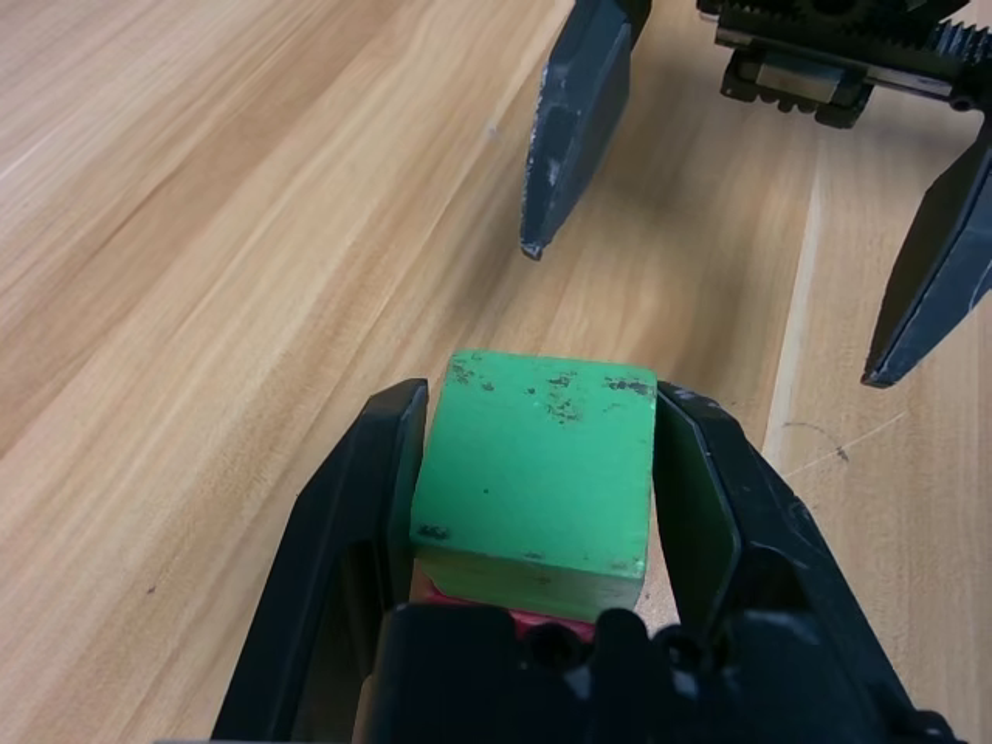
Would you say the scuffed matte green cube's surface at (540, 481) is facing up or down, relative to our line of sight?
Up.
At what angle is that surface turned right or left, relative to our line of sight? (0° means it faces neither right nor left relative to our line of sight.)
1° left.
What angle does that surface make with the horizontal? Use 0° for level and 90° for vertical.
8°.
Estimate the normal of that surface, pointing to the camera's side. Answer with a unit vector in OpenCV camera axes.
[-0.07, -0.53, -0.85]
